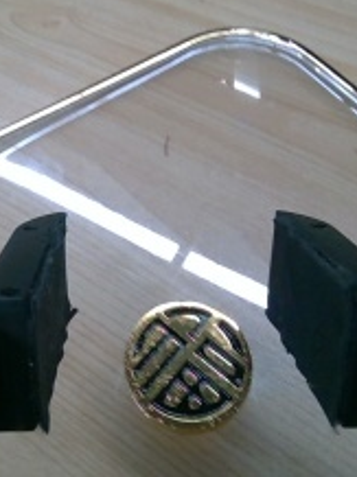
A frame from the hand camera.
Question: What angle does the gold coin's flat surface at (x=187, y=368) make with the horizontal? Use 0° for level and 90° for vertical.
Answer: 6 deg

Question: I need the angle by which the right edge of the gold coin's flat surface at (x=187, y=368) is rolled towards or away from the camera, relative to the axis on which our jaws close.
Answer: 5 deg towards the camera

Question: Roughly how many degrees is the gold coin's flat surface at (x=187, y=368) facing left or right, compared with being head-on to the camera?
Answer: 2 deg right

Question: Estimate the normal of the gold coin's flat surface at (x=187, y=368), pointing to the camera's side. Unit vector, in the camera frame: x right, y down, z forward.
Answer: x=0.01, y=-0.37, z=-0.93

